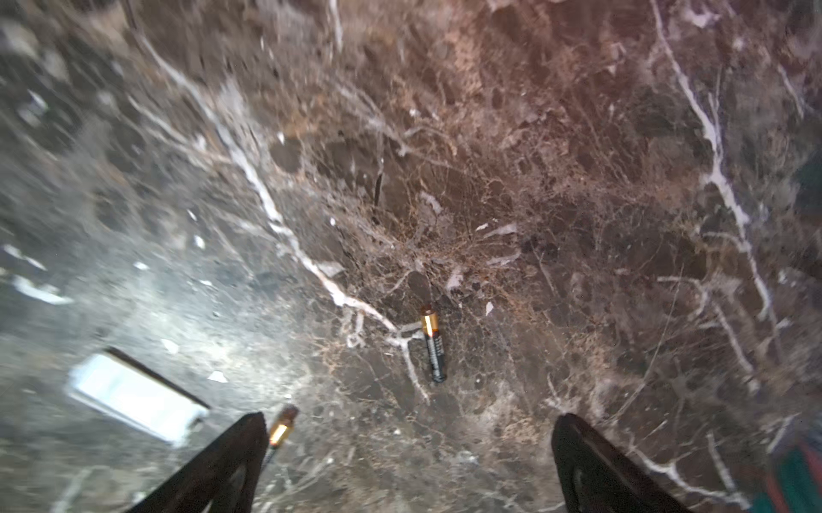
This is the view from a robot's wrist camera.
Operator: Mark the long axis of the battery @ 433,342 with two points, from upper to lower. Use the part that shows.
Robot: 426,305 and 441,382
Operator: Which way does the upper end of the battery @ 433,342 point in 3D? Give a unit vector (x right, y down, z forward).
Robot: (-0.20, -0.96, -0.18)
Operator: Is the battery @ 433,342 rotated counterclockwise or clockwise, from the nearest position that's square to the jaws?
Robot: CCW
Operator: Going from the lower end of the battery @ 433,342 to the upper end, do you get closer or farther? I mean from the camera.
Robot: closer
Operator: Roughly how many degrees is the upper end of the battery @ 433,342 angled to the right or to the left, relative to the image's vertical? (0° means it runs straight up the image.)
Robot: left by 11°
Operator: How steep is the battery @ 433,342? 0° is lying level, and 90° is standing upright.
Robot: 1°
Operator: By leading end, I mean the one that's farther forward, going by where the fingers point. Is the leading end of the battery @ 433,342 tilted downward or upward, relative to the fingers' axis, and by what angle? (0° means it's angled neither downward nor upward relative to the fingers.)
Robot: up by 75°
